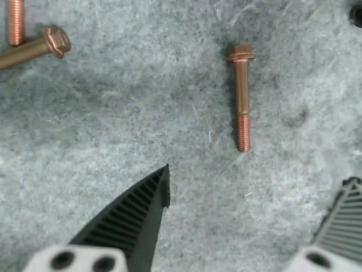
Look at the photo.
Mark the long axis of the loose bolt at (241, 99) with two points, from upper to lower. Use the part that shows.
(240, 44) and (243, 152)
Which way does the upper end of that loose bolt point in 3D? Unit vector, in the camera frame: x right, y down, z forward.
[-0.08, -0.97, -0.21]
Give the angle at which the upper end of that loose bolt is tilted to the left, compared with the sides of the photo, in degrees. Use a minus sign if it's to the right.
2
